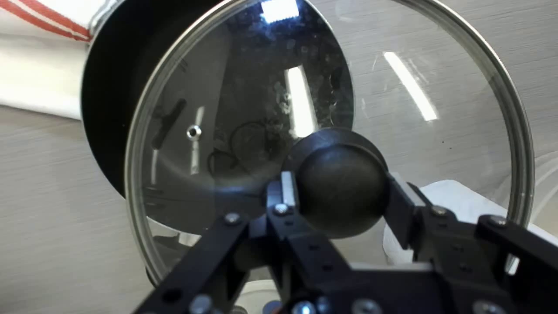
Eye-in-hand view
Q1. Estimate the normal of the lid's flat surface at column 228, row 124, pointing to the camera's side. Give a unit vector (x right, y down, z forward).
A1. x=0.00, y=0.08, z=-1.00

